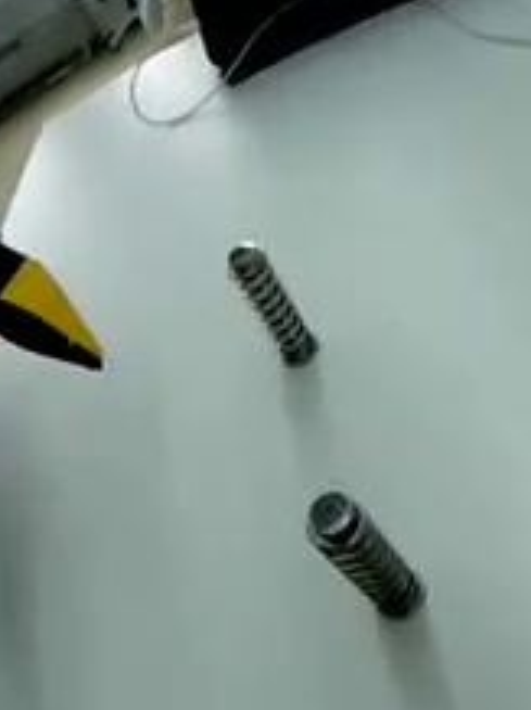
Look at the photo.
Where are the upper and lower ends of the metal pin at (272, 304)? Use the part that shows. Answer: (238, 246) and (308, 361)
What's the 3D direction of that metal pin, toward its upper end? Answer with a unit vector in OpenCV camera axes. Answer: x=-0.44, y=-0.62, z=-0.64
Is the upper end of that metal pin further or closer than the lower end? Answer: closer
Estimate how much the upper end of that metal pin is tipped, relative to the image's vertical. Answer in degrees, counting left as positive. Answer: 32
